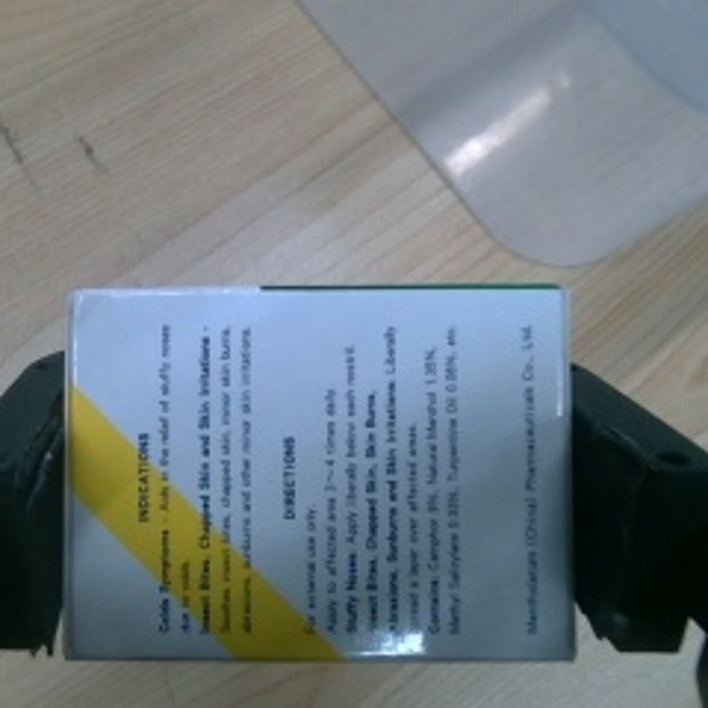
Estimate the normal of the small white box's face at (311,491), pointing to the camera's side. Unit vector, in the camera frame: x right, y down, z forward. [0.16, -0.09, -0.98]
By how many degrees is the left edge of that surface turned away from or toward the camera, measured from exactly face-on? Toward the camera by 5 degrees.
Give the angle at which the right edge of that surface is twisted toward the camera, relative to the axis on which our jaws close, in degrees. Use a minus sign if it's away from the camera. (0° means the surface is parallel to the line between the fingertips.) 2
